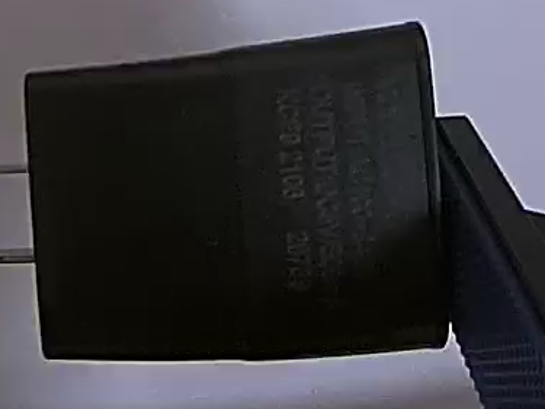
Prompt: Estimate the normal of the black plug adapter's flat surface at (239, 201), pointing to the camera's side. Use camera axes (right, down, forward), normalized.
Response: (-0.06, 0.09, -0.99)

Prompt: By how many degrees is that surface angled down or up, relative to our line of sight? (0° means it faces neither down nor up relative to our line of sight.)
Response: down by 5°

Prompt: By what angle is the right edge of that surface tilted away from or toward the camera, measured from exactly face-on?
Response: toward the camera by 6°

